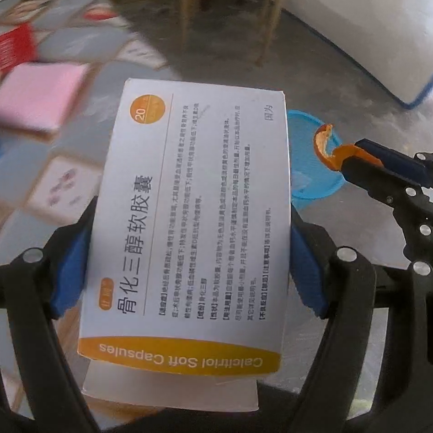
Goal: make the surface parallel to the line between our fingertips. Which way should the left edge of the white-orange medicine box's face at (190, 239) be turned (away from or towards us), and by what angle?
0 degrees
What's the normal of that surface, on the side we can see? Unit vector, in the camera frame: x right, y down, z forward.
(0.10, -0.19, -0.98)
